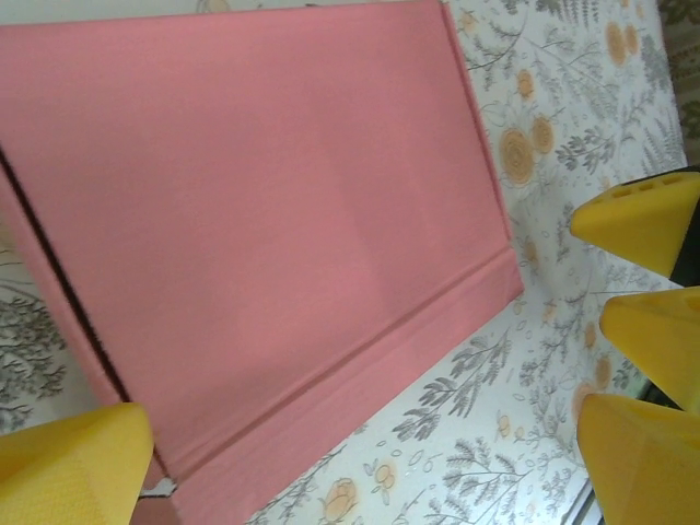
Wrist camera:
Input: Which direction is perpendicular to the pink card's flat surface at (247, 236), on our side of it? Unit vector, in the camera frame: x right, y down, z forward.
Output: x=0.59, y=-0.06, z=-0.81
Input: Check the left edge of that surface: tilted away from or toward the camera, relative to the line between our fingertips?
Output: toward the camera
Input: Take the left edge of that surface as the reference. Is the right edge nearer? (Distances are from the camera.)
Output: no
